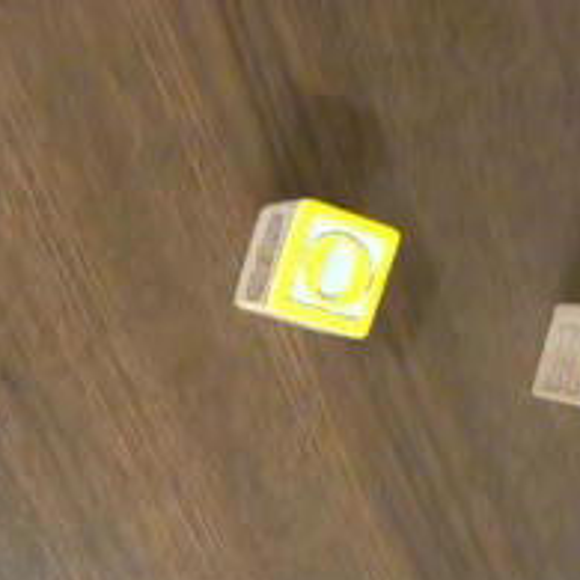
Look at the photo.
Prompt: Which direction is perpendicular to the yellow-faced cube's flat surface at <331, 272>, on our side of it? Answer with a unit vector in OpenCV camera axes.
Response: (0.35, 0.05, -0.94)

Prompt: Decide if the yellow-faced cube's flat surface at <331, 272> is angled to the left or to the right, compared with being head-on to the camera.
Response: To the right.

